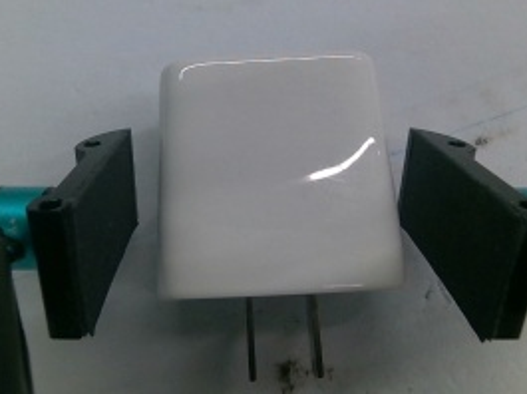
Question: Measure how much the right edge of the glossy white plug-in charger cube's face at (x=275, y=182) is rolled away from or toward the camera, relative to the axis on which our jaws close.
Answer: 1 deg toward.

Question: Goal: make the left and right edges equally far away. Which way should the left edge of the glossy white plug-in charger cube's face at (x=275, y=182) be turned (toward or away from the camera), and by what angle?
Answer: Turn it 5 deg away from the camera.

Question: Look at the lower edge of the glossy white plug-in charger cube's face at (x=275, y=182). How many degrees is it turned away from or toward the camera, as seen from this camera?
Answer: 12 deg toward.

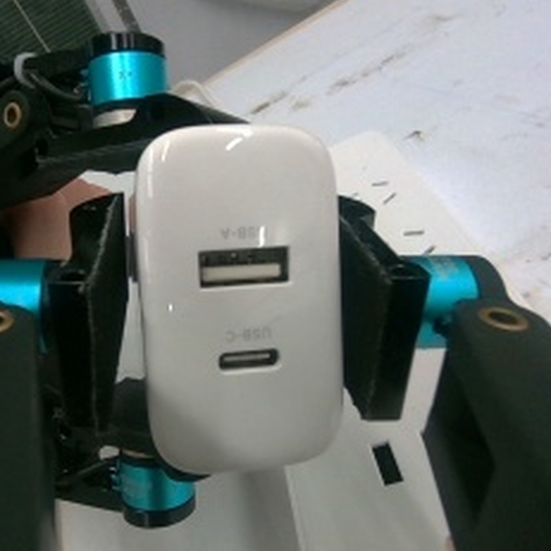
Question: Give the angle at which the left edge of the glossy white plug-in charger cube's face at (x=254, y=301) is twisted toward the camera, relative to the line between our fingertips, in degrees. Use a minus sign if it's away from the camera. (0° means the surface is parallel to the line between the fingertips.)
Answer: 6

